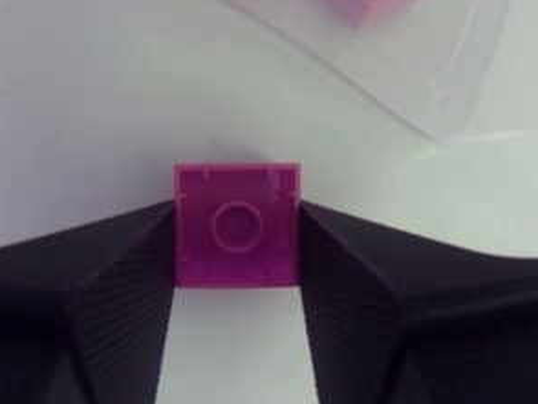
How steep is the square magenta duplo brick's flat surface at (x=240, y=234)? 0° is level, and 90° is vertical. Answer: 3 deg
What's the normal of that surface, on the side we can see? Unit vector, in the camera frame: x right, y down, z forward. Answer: [0.06, 0.06, -1.00]
